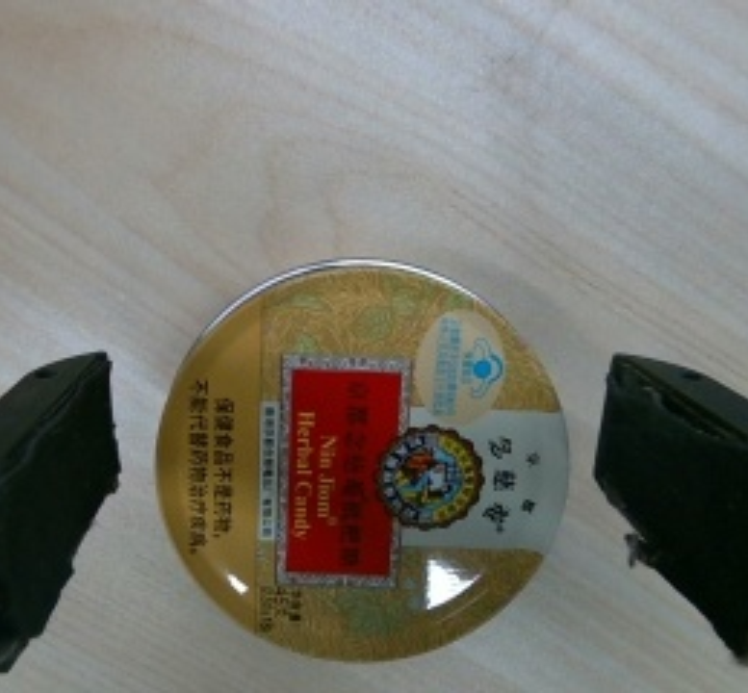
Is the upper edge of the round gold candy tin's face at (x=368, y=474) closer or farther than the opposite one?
Closer.
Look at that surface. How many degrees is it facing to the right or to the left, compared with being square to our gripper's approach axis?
1° left.
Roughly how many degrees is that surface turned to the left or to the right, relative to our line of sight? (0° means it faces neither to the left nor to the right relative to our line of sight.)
6° right.
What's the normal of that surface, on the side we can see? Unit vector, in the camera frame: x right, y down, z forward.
x=0.11, y=0.16, z=-0.98
